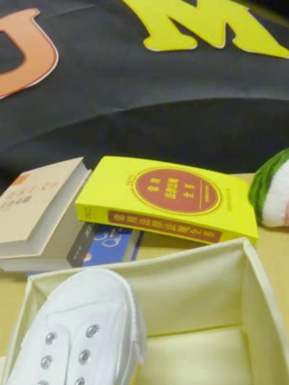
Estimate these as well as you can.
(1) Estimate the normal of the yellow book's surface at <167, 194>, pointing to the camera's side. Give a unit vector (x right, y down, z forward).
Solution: (0.05, -0.78, -0.62)
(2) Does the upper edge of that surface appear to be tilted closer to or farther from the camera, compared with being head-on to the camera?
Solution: Farther from the camera
